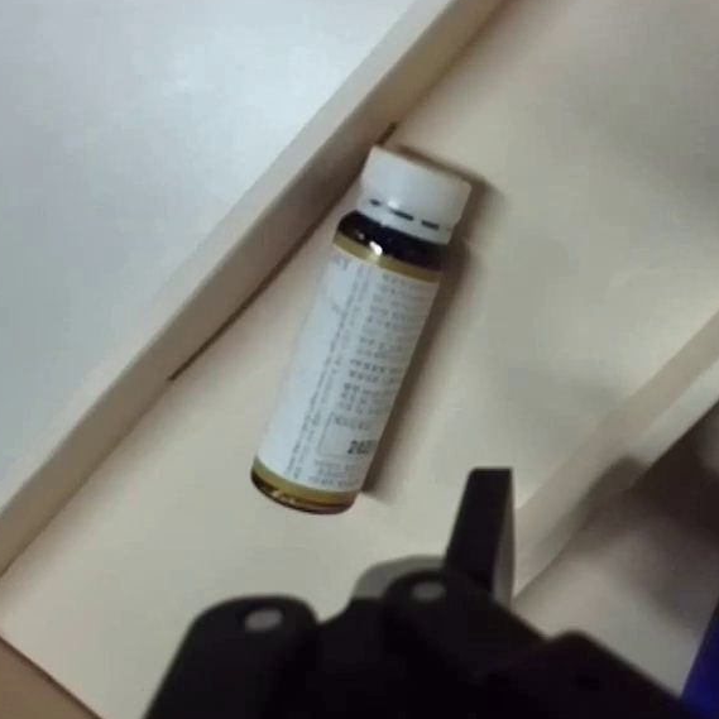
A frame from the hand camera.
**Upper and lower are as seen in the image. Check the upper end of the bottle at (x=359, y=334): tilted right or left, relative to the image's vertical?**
right

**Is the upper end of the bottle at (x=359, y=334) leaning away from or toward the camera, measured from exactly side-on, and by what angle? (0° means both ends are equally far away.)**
toward by 14 degrees

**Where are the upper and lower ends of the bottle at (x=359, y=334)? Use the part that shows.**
(x=421, y=162) and (x=297, y=508)

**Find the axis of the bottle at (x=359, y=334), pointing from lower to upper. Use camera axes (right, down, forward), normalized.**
x=0.32, y=-0.91, z=-0.25

